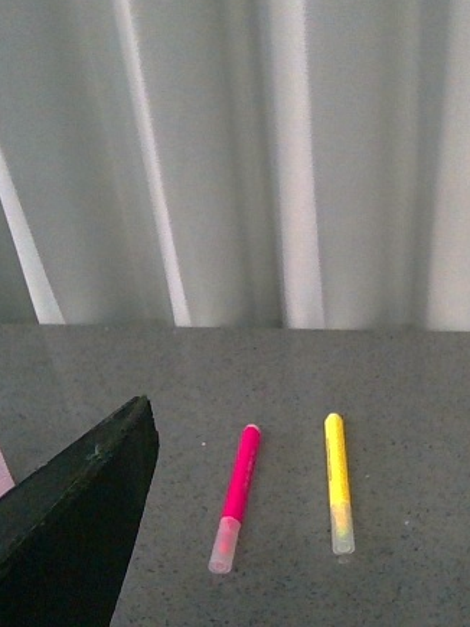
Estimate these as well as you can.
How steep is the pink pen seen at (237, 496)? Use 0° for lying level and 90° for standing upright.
3°.
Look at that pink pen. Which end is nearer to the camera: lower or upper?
Lower.
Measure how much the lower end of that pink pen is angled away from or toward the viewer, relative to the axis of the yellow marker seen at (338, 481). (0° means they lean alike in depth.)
1° away.
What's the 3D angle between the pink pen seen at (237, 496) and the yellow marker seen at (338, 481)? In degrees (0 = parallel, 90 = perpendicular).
6°.
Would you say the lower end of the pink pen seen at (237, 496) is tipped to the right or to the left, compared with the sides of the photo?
Left.
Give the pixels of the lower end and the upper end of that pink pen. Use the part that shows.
(218, 573) and (254, 424)
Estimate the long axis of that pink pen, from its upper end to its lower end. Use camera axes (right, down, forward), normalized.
(-0.20, 0.56, -0.81)
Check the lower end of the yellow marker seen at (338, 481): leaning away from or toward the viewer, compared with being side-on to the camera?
Toward.
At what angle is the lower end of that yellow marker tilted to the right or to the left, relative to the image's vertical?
4° right.
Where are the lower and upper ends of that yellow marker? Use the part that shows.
(342, 554) and (334, 414)
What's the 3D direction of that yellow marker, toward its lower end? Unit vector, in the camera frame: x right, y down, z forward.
(-0.10, 0.56, -0.82)
